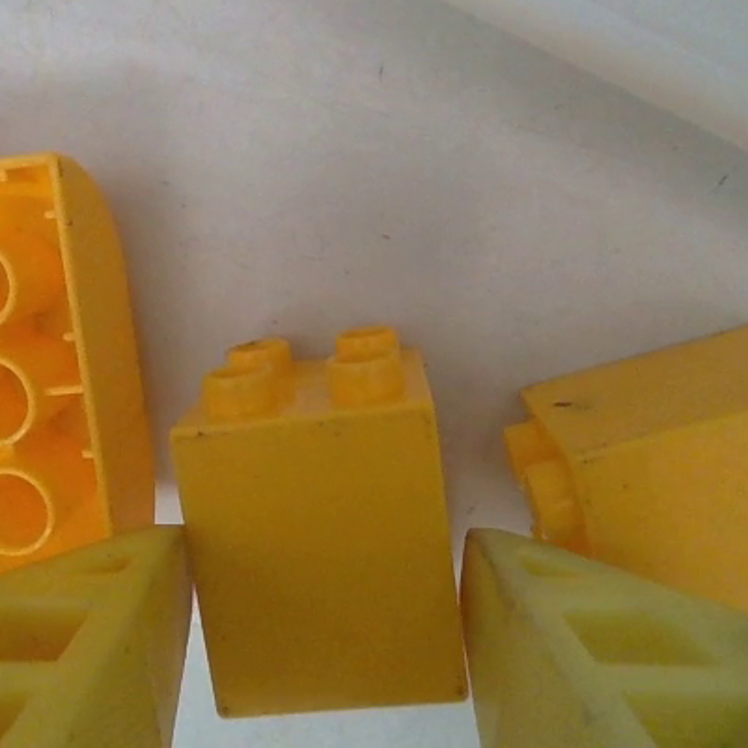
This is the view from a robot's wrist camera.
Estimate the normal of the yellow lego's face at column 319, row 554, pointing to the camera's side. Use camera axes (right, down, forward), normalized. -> (-0.01, 0.23, -0.97)
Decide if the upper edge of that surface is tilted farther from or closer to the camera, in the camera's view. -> Closer.
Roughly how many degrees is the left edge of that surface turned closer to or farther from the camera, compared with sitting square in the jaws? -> Farther by 4°.
